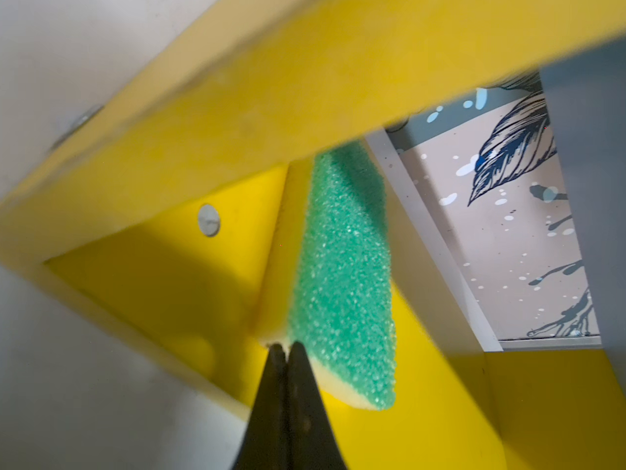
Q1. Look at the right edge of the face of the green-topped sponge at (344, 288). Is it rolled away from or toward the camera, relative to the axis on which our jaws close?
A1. Away

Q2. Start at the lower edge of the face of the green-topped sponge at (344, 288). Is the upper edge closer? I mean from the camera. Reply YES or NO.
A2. NO

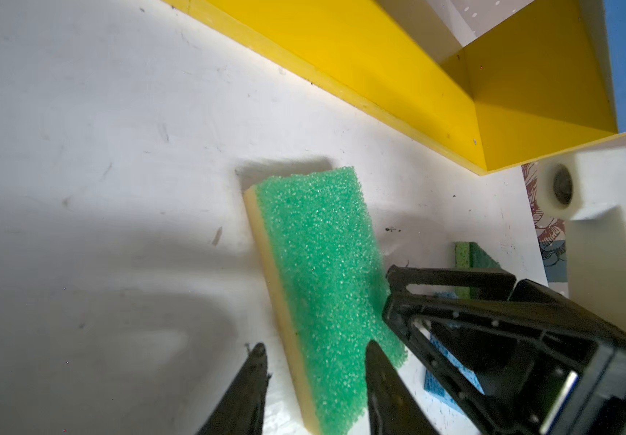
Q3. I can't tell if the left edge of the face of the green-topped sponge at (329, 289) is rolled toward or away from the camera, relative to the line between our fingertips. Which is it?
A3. Toward

